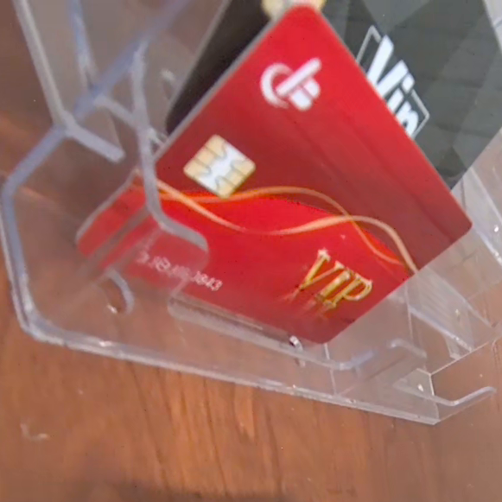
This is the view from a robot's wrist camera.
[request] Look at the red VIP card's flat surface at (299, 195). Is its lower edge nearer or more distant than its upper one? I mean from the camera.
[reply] more distant
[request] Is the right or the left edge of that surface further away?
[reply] right
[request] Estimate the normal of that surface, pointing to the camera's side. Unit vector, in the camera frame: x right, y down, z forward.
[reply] x=0.33, y=0.74, z=-0.59
